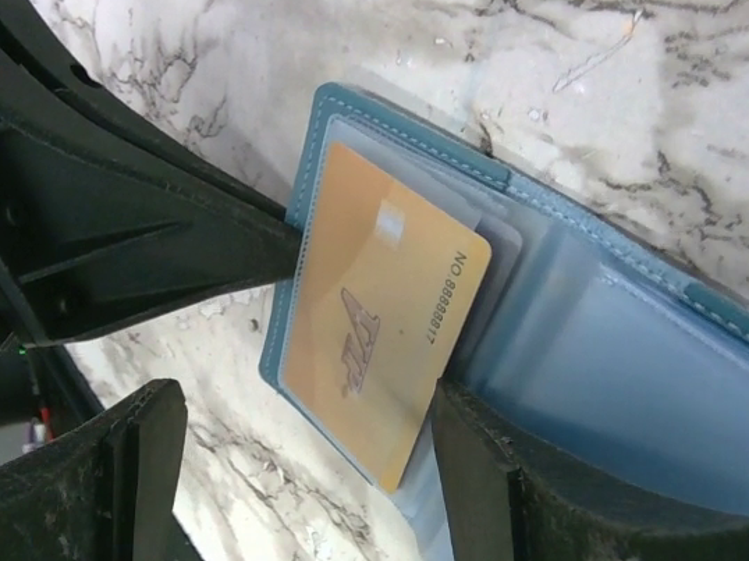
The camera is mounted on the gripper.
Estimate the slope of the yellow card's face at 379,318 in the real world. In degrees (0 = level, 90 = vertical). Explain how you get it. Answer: Normal (right, down, forward): [-0.71, 0.17, -0.68]
Up: [-0.70, 0.15, -0.70]
Result: 2°.
